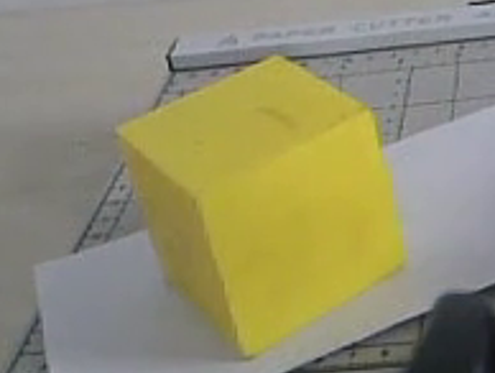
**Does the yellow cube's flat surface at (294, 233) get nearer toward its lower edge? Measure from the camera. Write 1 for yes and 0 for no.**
0

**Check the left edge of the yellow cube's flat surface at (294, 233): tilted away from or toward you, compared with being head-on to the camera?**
Toward.

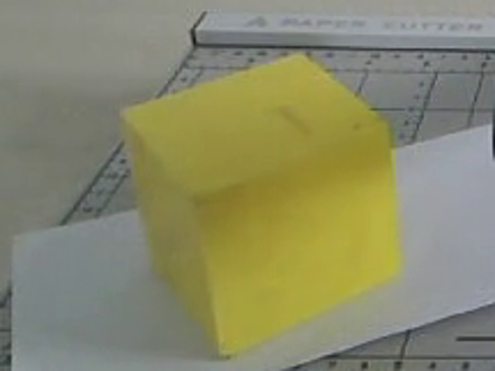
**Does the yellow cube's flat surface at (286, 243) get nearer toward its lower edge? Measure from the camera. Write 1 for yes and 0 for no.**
0

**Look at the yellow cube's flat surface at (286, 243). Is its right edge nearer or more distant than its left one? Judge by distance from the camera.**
More distant.

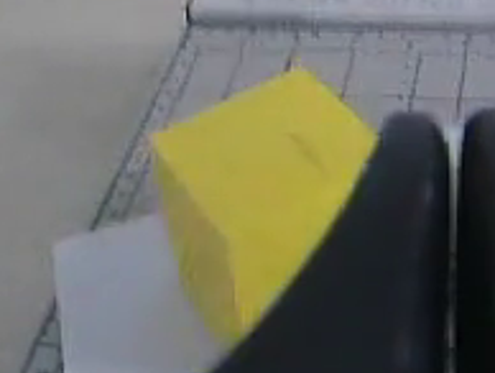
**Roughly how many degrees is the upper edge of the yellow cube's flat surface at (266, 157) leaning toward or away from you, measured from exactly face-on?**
48 degrees away.

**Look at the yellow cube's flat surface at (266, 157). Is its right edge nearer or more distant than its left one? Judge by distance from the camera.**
Nearer.

